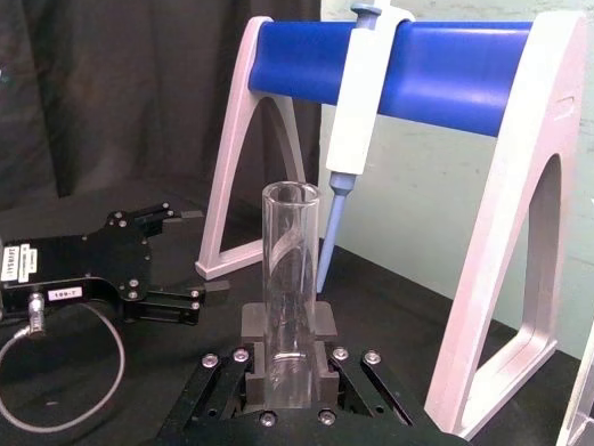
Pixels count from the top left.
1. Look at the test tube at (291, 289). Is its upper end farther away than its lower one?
nope
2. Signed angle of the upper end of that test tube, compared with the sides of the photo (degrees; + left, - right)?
-2
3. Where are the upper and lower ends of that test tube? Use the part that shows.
(295, 181) and (286, 409)
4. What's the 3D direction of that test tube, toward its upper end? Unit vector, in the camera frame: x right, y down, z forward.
x=0.04, y=-0.92, z=-0.38
